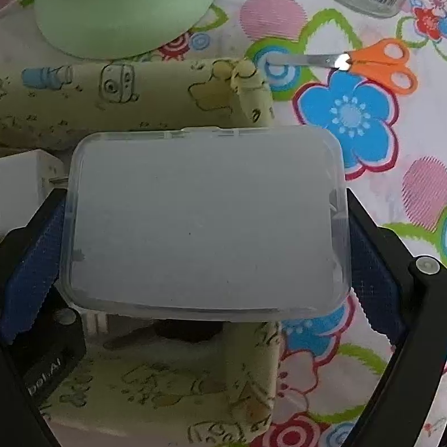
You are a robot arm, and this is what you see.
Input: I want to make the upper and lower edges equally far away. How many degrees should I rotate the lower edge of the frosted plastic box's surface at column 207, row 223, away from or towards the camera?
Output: turn it away from the camera by 9°
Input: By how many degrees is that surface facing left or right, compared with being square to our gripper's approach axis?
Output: left by 10°
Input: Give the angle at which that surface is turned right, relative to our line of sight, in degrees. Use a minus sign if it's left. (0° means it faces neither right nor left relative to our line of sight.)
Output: -6
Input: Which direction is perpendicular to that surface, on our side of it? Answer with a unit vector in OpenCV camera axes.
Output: (-0.07, -0.16, -0.99)
